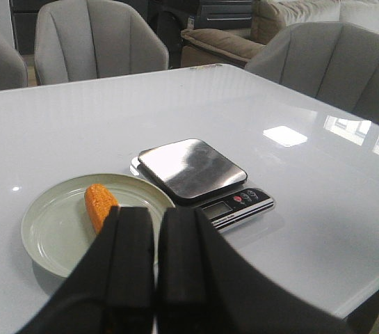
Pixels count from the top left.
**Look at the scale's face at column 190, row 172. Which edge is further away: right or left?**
Right.

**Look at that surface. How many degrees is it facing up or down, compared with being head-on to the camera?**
56° up.

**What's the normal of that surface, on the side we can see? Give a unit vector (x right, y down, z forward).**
x=0.13, y=-0.83, z=-0.55

